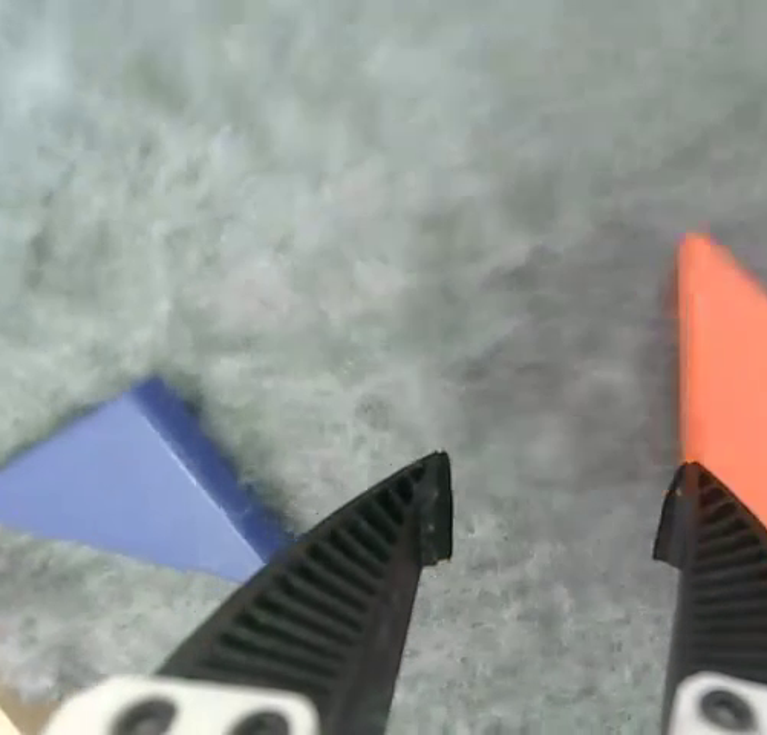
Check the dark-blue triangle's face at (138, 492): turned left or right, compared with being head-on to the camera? left
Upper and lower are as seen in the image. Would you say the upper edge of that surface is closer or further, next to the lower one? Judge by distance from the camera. closer
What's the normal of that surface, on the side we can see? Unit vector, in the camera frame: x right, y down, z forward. x=-0.19, y=0.30, z=-0.94
